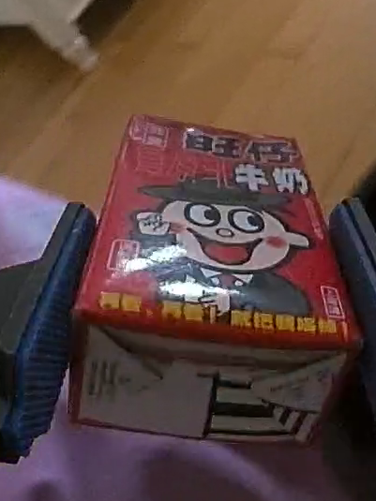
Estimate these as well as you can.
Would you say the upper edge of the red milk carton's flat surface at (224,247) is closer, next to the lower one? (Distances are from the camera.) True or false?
false
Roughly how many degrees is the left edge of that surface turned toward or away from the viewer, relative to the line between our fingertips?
toward by 6 deg
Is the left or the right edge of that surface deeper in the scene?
right
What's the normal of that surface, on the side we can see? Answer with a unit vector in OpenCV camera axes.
(0.09, -0.80, -0.59)
